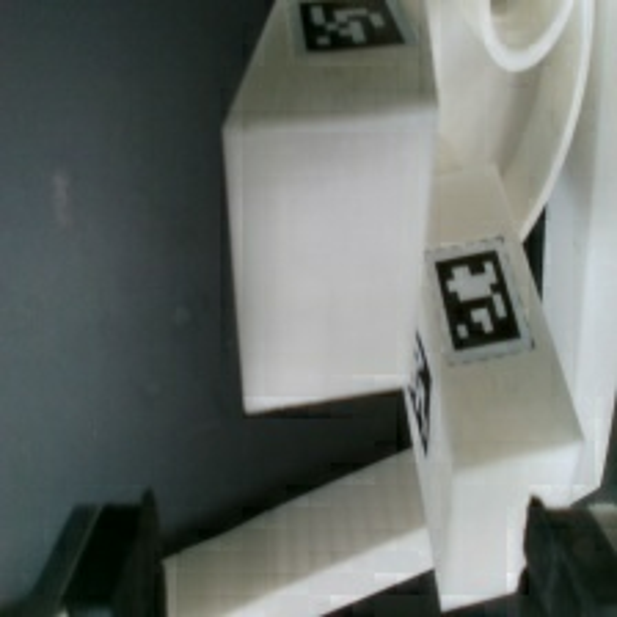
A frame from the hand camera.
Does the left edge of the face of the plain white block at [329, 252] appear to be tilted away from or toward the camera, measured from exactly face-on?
toward
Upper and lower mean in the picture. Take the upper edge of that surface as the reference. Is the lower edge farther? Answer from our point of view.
yes
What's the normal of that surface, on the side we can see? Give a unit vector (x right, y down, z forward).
[0.10, 0.58, -0.81]
